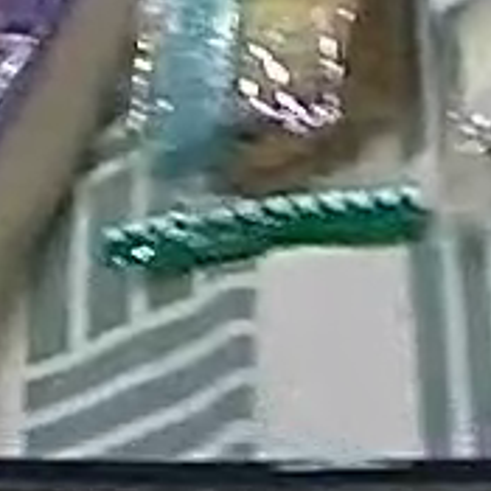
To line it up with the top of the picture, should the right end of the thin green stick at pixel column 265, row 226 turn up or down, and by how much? Turn it down by 7°.
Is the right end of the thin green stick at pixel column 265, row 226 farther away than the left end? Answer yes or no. No.
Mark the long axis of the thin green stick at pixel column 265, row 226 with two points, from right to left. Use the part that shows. column 429, row 205 and column 101, row 243
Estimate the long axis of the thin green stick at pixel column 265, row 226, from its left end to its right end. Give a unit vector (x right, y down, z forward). (0.88, -0.10, -0.46)
